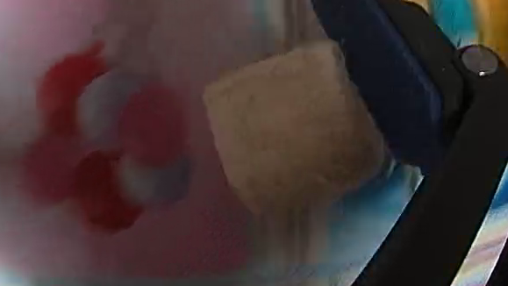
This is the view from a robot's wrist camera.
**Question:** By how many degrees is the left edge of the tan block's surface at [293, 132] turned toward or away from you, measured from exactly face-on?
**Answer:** 18° toward me

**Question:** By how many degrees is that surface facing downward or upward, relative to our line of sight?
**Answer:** 2° downward

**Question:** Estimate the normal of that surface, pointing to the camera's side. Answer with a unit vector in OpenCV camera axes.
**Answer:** x=0.24, y=0.06, z=-0.97

